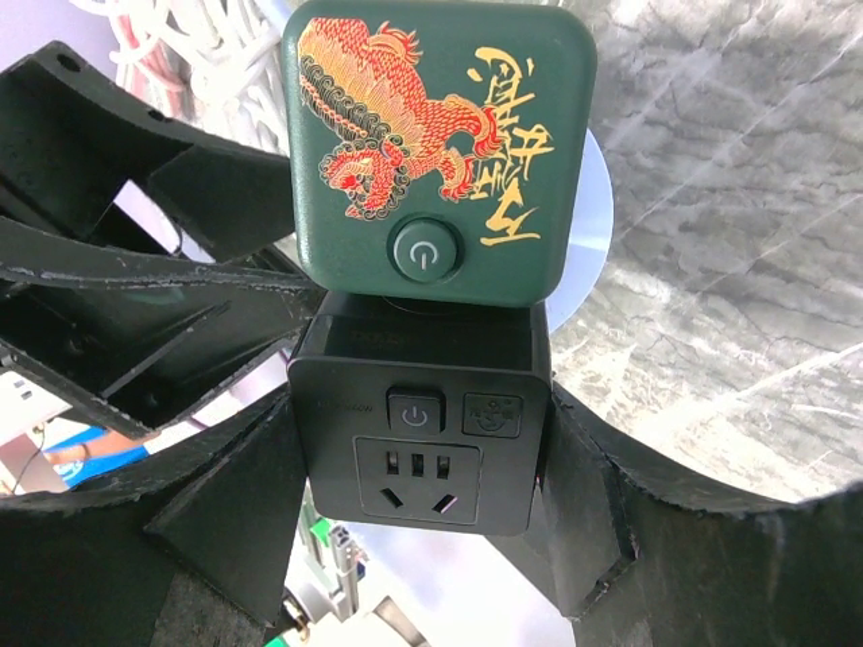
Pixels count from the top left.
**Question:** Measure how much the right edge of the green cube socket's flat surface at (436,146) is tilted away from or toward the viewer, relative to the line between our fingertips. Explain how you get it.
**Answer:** Normal (right, down, forward): x=-0.17, y=0.45, z=-0.88
Line between the fingertips: x=1.00, y=0.00, z=-0.03
Result: 8 degrees toward the viewer

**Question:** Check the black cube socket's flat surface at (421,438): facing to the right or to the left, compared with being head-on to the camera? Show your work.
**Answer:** Normal (right, down, forward): x=-0.11, y=0.49, z=-0.86
Result: to the left

